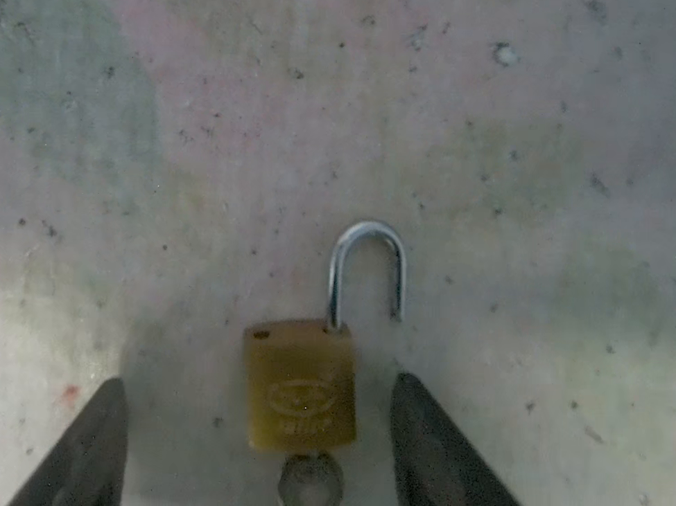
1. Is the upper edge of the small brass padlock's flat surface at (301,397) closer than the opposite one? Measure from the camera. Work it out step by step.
Normal (right, down, forward): x=0.13, y=0.27, z=-0.95
Result: Yes.
